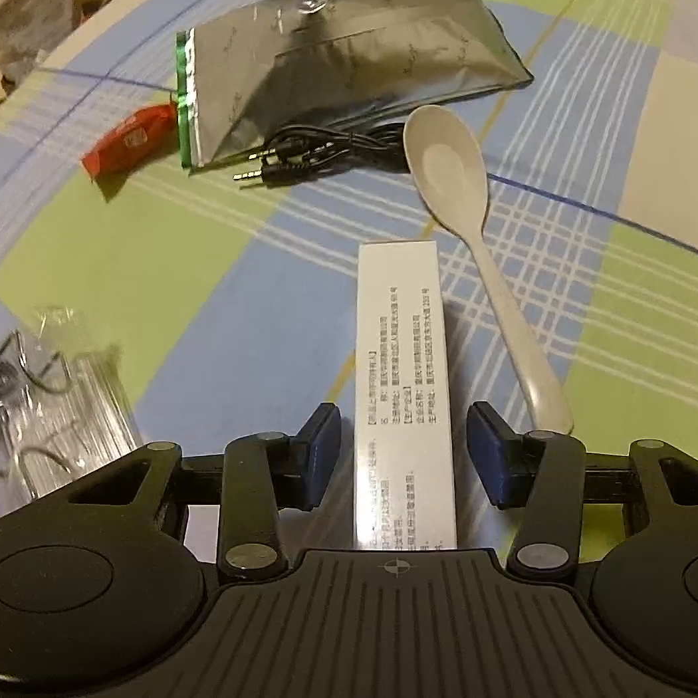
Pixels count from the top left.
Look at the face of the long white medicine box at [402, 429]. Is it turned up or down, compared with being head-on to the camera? Up.
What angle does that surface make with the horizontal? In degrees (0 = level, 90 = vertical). 3°.
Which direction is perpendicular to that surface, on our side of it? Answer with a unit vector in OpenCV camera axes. [-0.11, -0.37, -0.92]
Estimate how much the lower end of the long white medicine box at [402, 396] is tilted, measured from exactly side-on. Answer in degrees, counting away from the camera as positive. -20
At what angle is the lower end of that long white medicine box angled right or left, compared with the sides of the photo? Right by 3°.
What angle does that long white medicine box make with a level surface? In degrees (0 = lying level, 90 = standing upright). 0°.
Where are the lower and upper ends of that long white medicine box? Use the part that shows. [409, 551] and [394, 240]
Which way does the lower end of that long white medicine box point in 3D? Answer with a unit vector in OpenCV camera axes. [0.00, 0.91, -0.41]
